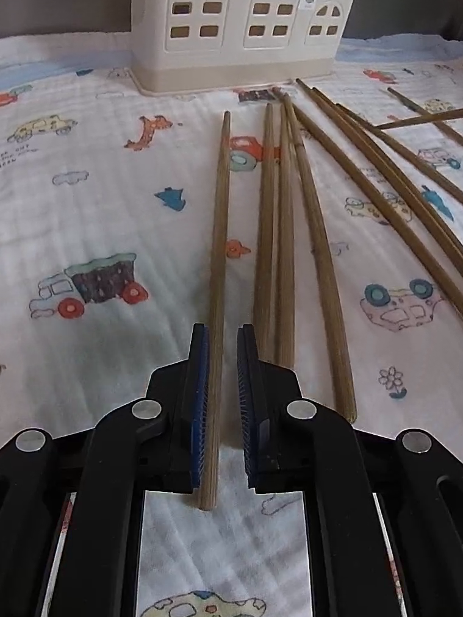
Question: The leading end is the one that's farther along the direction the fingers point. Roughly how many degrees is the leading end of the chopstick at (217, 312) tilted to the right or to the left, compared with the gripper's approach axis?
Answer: 2 degrees right

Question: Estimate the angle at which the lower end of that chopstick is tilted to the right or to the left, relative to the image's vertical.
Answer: 2 degrees left

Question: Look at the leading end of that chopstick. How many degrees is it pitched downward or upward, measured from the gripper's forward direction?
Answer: 35 degrees up

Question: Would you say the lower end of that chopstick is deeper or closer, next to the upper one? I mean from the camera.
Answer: closer

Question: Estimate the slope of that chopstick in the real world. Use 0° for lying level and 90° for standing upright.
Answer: 0 degrees

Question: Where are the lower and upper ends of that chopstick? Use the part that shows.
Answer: (210, 510) and (224, 111)

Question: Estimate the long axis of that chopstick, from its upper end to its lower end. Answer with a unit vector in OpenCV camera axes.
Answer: [-0.01, 0.87, -0.49]

